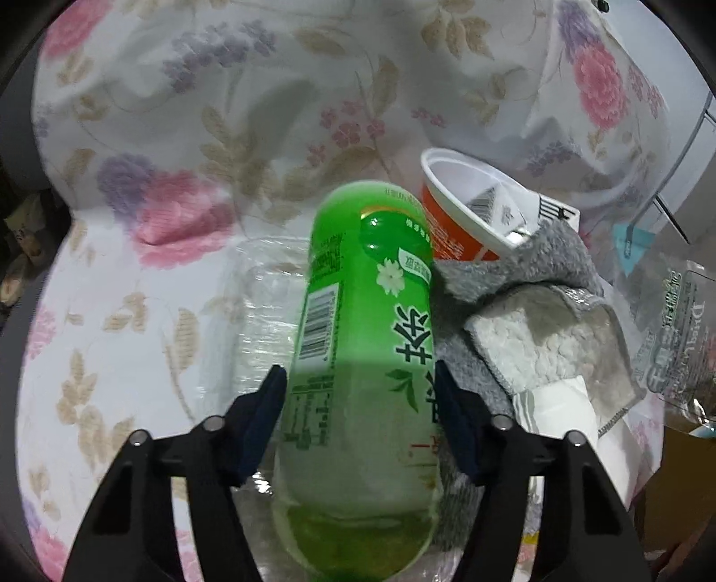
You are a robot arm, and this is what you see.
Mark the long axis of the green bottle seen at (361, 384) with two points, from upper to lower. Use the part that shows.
(372, 181) and (346, 581)
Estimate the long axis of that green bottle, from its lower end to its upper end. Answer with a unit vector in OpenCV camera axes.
(0.07, -0.85, 0.53)
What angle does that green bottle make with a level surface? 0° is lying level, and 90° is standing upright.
5 degrees.
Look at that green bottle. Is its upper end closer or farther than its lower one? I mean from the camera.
Farther.
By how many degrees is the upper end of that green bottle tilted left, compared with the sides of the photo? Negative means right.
-4
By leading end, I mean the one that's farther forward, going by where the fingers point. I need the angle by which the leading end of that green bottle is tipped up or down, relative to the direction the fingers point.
Up by 45 degrees.
